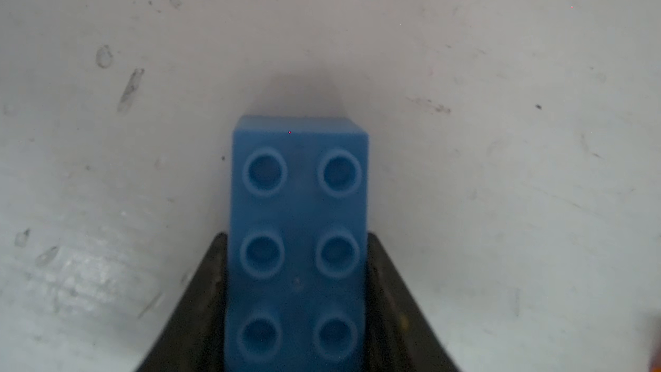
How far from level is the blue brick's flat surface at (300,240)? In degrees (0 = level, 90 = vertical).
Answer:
4°
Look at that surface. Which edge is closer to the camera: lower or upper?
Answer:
Upper
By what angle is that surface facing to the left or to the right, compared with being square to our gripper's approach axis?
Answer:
5° right
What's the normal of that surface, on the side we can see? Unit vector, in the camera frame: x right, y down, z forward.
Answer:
(0.17, 0.25, -0.95)
